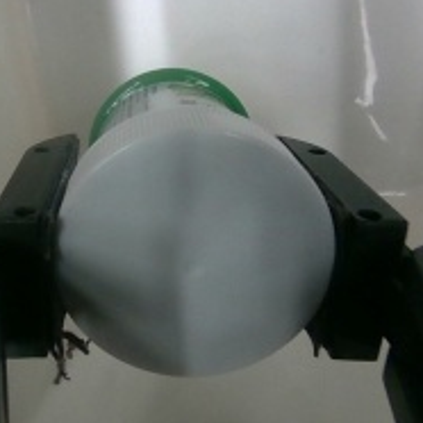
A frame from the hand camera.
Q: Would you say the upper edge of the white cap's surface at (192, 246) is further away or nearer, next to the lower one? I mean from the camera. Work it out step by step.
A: Normal (right, down, forward): x=0.12, y=0.30, z=-0.95
Result: Nearer.
